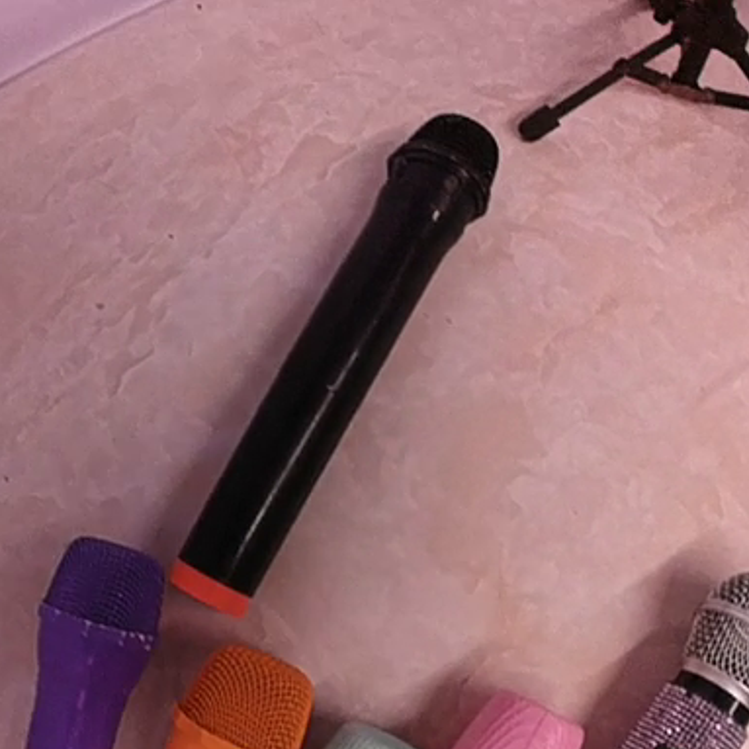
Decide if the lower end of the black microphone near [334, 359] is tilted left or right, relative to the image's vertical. Left
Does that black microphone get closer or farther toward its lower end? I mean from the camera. Closer
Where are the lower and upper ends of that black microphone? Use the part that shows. [201, 600] and [473, 121]
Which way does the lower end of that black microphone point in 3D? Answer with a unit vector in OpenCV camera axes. [-0.46, 0.84, -0.29]
